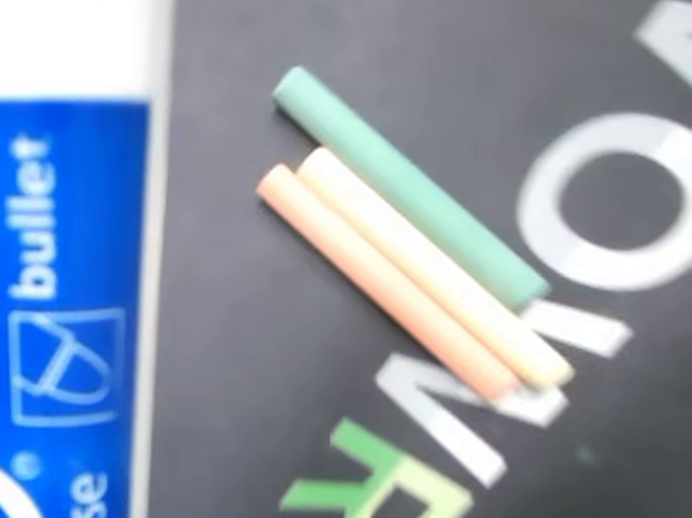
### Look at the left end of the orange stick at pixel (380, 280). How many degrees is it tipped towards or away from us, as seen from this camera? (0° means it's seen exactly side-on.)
towards by 5°

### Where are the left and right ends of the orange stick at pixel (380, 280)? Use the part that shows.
(266, 174) and (504, 395)

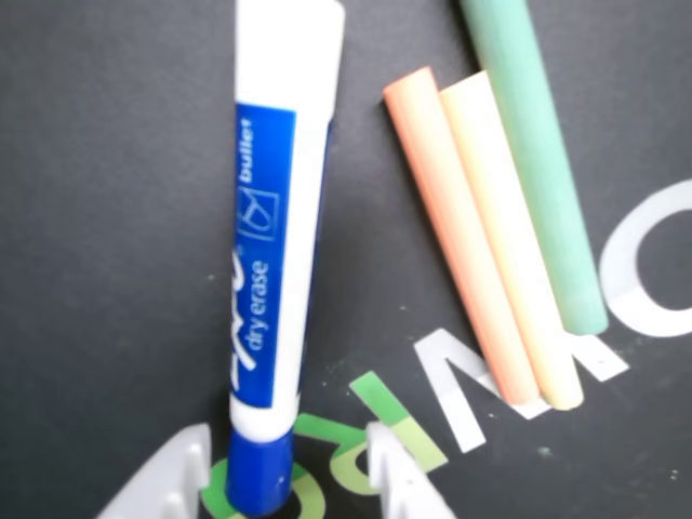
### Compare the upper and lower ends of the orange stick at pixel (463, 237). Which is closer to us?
upper

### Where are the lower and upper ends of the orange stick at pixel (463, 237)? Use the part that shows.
(523, 402) and (405, 76)

